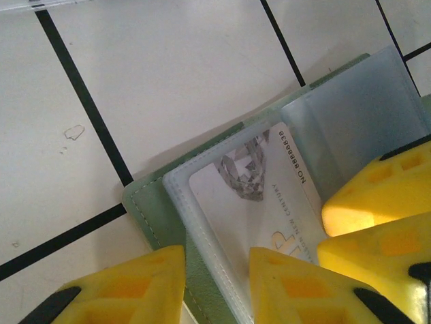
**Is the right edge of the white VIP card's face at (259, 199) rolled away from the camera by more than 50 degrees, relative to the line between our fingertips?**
No.

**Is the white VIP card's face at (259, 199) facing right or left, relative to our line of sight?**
Right.

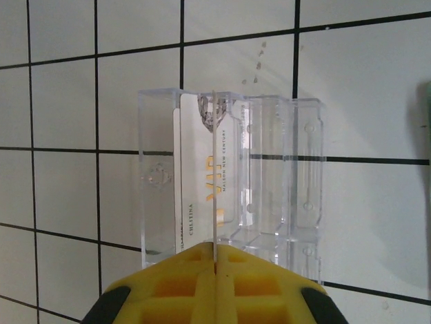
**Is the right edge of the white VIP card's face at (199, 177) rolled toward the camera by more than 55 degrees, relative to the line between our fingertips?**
No.

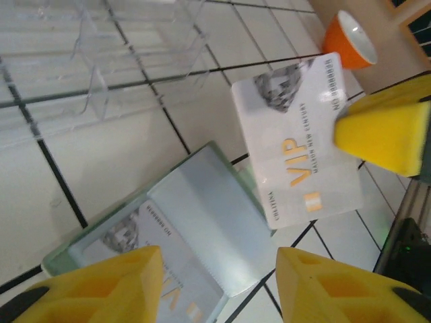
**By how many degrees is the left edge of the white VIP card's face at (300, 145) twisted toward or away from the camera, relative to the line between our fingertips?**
Away from the camera by 4 degrees.

